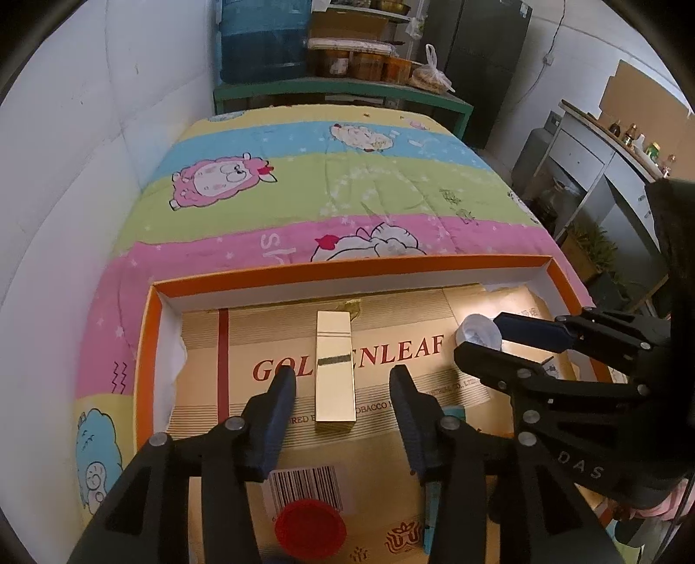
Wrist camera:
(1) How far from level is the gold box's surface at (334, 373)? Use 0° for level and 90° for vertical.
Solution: 4 deg
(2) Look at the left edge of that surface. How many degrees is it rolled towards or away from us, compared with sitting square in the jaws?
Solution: 7 deg towards
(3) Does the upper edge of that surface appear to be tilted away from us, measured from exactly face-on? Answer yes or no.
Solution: yes
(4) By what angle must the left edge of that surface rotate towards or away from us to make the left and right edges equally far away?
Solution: turn it 7 deg away from us
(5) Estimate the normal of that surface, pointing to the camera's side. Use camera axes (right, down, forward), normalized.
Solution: [0.15, -0.67, -0.73]
